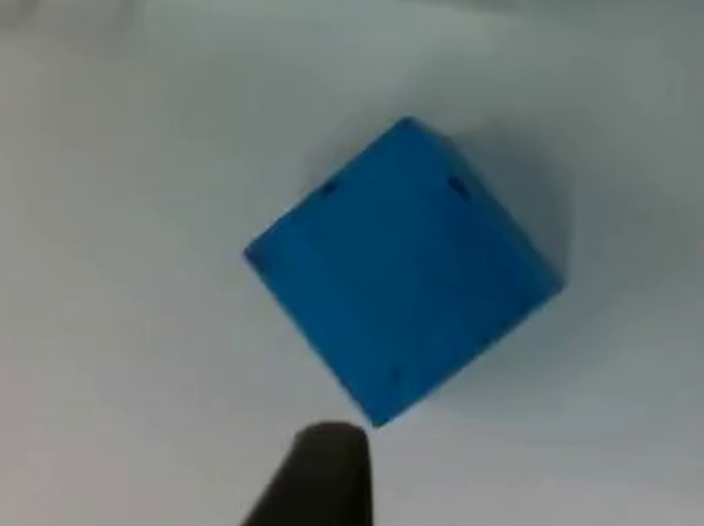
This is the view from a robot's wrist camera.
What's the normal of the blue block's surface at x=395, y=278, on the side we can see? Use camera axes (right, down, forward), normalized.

[-0.23, 0.01, -0.97]

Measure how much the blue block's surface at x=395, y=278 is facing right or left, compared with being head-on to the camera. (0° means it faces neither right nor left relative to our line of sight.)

12 deg left.

